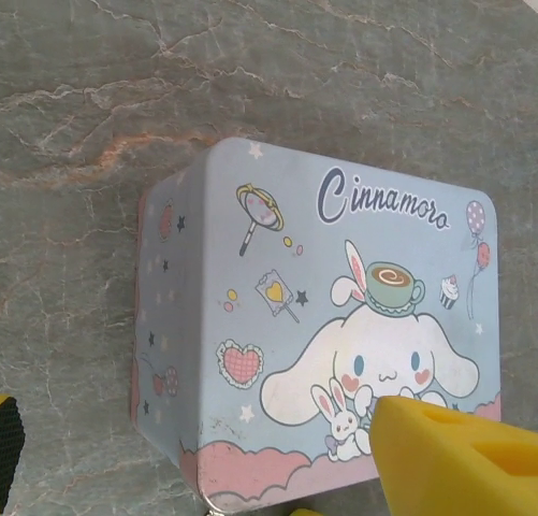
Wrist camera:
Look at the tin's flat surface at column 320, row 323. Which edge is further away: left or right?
The right edge
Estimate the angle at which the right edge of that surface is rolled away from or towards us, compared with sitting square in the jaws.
Away from us by 28 deg
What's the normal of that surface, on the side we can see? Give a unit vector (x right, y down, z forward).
(0.60, -0.04, -0.80)
